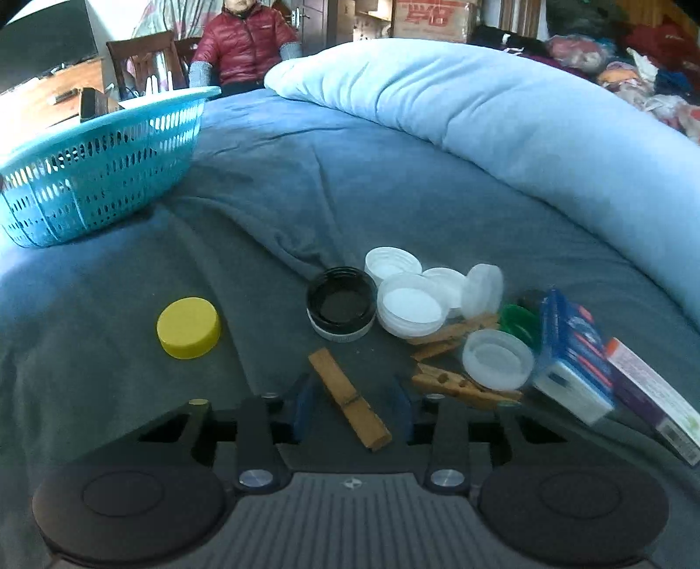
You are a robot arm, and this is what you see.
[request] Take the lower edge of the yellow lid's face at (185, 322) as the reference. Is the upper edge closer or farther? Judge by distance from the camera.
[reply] Farther
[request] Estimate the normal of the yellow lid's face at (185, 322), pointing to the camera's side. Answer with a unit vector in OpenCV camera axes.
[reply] [0.08, -0.74, -0.66]
